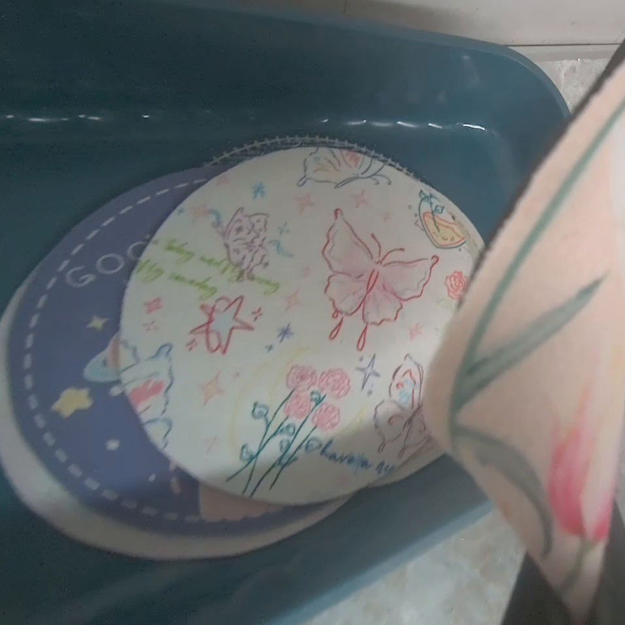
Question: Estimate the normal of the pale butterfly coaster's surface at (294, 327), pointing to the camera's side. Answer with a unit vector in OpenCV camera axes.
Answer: x=0.07, y=-0.13, z=-0.99

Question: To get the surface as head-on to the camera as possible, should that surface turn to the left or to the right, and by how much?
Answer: Turn it 3° left.

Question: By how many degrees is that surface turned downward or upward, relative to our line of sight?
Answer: 6° up.

